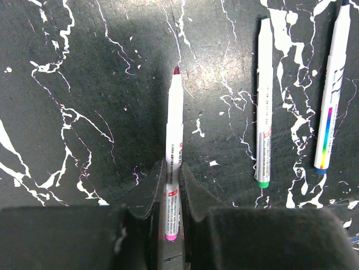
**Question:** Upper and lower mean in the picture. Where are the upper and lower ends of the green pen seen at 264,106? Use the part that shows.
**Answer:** 265,17 and 262,188

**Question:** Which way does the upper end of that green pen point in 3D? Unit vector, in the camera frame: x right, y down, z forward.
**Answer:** (-0.15, -0.89, -0.43)

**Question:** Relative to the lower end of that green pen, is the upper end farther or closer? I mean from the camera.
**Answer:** Closer

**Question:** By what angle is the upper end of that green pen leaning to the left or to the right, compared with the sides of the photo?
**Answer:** Right by 1 degree

